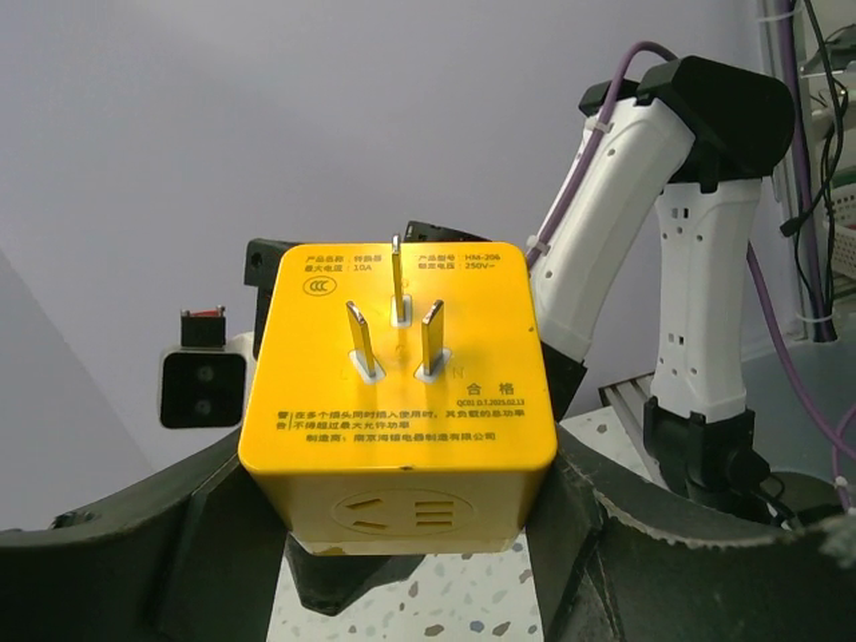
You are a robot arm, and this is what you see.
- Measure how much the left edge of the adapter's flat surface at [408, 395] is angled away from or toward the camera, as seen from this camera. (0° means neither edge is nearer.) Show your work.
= Normal (right, down, forward): (-0.01, -0.62, -0.78)
Result: Away from the camera by 3 deg
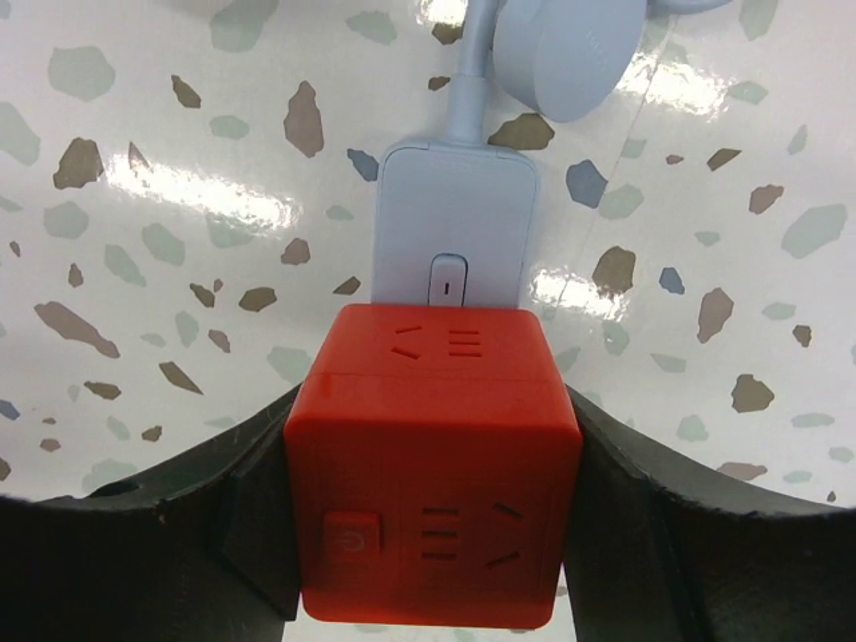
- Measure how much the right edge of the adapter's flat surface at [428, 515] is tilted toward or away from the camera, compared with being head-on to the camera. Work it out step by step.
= Normal (right, down, forward): (-0.03, 0.33, -0.94)
Result: Toward the camera by 2 deg
